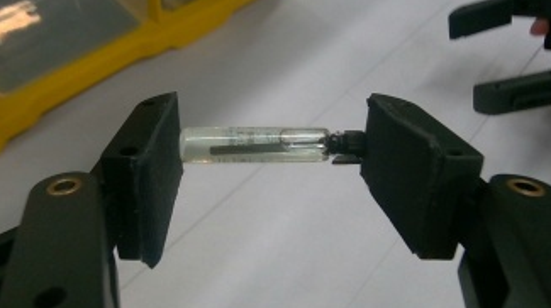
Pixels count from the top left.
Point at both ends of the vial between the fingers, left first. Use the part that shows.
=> <180, 146> and <363, 145>
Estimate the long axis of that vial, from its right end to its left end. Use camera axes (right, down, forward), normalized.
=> x=-1.00, y=0.01, z=-0.07
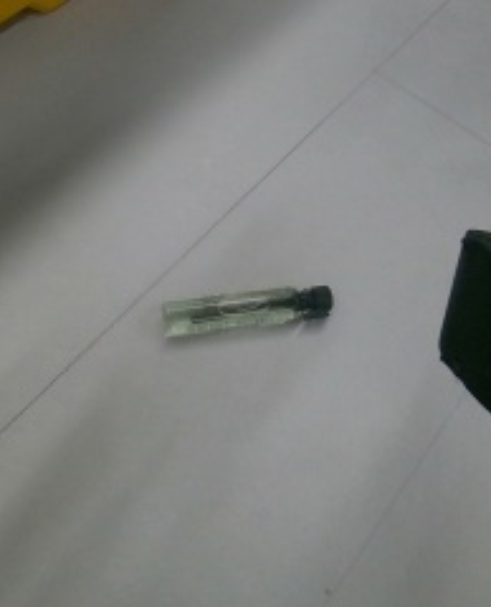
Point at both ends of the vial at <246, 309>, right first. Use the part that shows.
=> <332, 300> and <163, 319>
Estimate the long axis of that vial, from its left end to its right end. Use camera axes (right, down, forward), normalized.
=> x=0.98, y=-0.11, z=0.19
